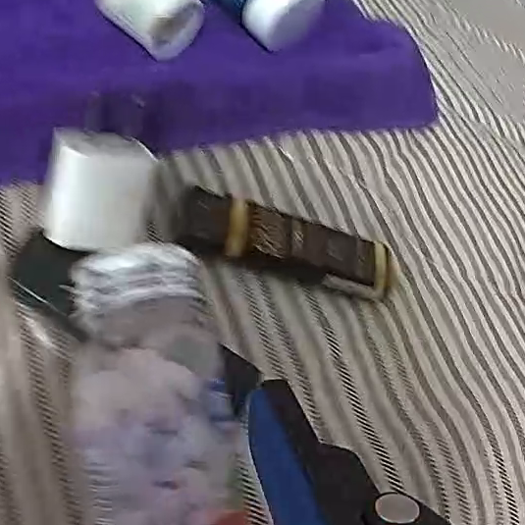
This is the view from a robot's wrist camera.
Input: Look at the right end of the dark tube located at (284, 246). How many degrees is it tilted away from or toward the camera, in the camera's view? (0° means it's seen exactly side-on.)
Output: 20 degrees away.
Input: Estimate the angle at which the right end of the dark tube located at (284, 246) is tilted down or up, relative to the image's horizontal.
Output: 16 degrees down.
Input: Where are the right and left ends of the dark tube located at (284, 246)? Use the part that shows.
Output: (397, 280) and (171, 213)
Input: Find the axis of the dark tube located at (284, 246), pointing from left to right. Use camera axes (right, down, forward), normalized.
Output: (0.92, 0.26, 0.29)
